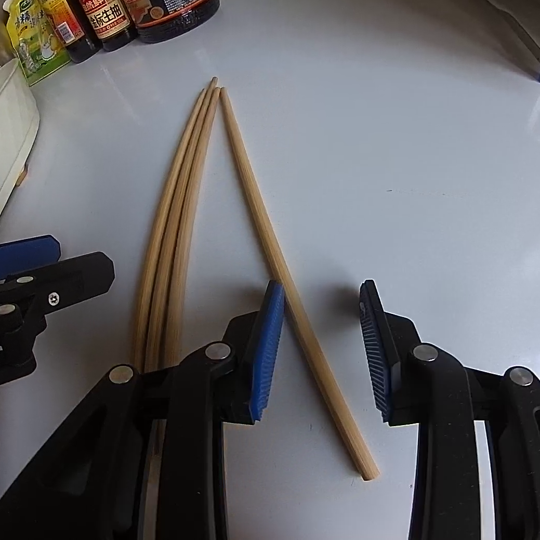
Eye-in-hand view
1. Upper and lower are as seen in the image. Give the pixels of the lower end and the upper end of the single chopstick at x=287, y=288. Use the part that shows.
x=370, y=480 and x=219, y=88
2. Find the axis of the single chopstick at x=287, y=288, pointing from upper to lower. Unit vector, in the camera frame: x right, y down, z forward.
[0.31, 0.87, -0.39]
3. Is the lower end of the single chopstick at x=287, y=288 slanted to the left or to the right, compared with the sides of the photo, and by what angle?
21 degrees right
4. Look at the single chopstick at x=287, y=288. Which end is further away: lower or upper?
upper
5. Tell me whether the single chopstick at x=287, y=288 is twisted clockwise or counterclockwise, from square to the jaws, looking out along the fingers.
CCW
